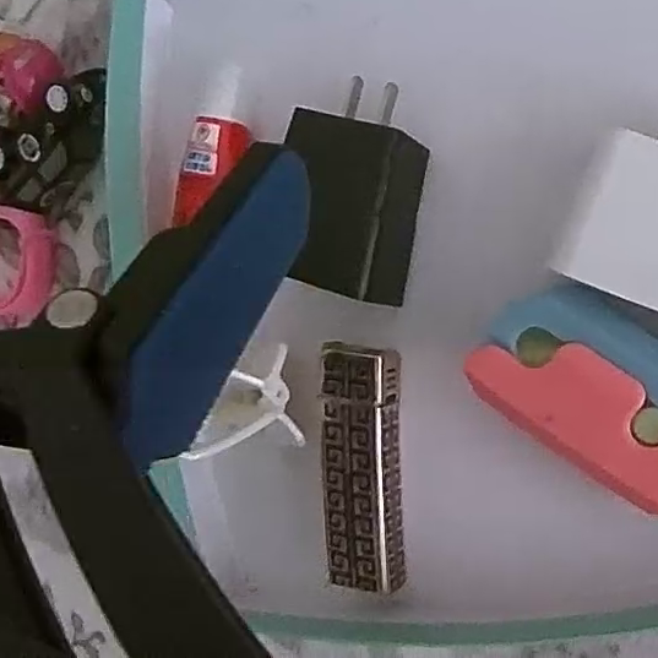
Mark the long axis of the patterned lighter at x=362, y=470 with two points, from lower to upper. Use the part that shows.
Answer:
x=368, y=593 and x=361, y=344
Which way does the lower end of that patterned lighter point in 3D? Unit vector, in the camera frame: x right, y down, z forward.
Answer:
[-0.06, 0.99, 0.09]
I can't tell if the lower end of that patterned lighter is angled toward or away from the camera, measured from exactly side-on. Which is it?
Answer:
away
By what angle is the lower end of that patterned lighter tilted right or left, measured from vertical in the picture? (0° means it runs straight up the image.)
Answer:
right by 1 deg
